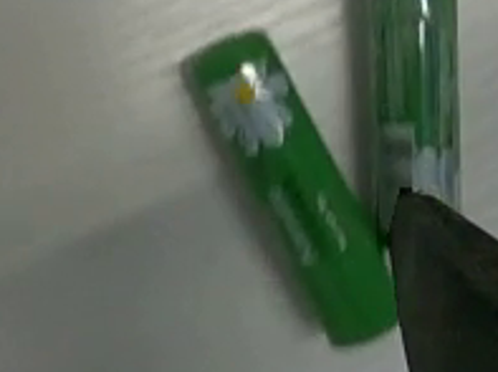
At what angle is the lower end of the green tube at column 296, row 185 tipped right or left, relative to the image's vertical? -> 29° right.
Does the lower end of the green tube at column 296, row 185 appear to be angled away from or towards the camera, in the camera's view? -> Away.
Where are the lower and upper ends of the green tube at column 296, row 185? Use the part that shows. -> column 378, row 335 and column 218, row 41
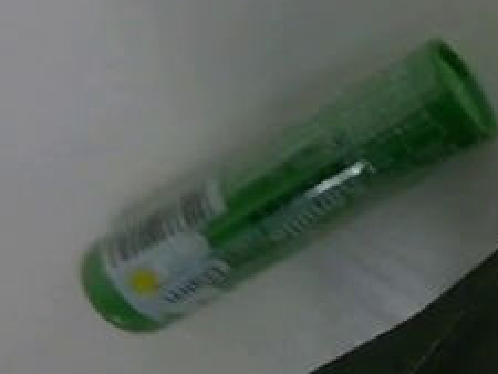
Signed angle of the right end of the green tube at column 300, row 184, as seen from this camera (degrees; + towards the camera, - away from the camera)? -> 25
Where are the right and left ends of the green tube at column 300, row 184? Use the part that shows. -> column 471, row 75 and column 98, row 312
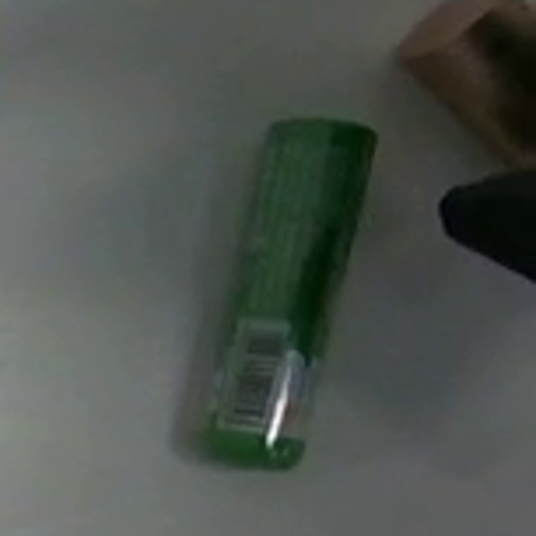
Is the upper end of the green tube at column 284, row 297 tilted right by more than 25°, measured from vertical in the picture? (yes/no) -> No.
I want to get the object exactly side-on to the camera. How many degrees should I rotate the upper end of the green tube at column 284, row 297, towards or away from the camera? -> Turn it 11° towards the camera.
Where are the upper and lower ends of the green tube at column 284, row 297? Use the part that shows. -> column 326, row 120 and column 245, row 467
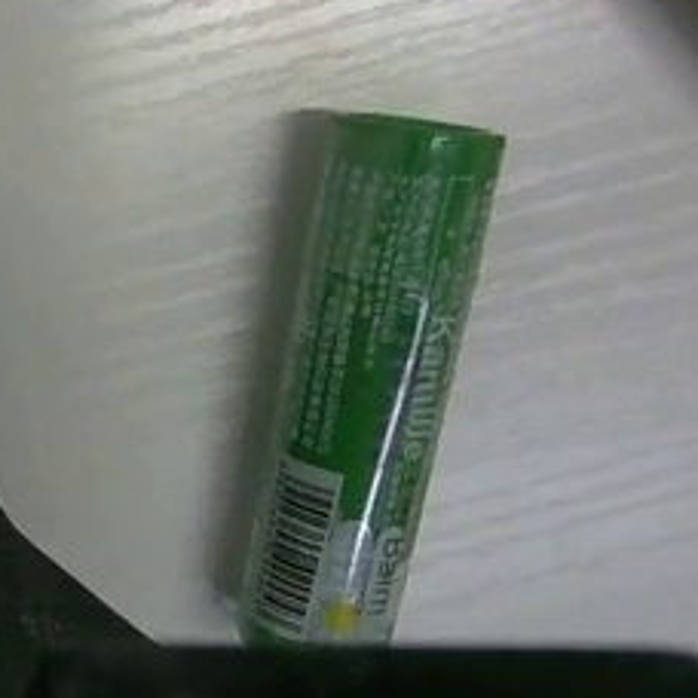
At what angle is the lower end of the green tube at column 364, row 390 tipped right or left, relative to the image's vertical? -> 12° left.
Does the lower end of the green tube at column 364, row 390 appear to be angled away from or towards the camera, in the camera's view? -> Away.
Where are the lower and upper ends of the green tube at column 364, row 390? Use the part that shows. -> column 305, row 659 and column 423, row 120
